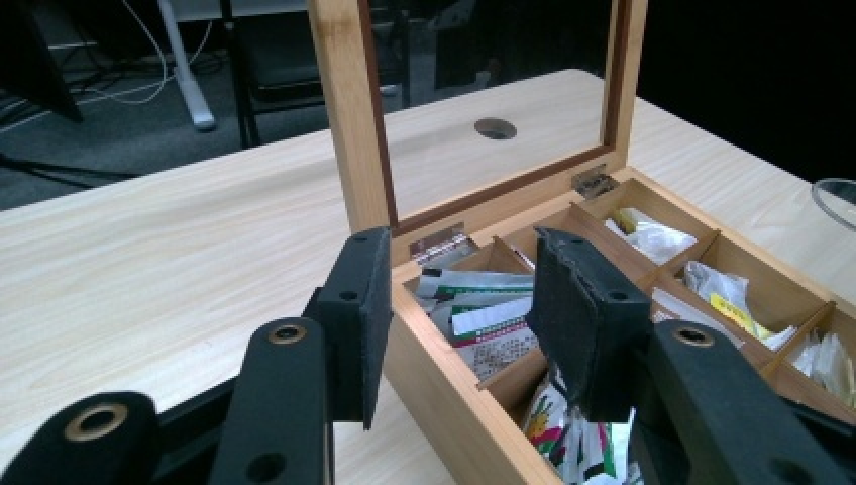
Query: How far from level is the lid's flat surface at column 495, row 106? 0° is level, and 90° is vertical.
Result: 72 deg.
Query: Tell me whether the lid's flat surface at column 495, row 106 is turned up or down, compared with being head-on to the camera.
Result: Down.
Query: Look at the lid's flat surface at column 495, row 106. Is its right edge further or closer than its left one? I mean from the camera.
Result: Further.
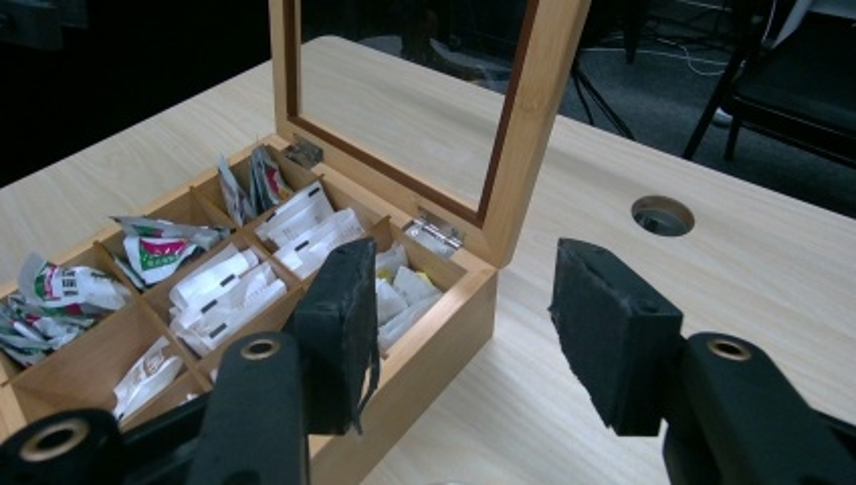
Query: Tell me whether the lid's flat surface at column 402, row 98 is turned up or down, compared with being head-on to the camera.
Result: Down.
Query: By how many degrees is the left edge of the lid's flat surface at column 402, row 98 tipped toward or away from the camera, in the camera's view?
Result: 44 deg away from the camera.
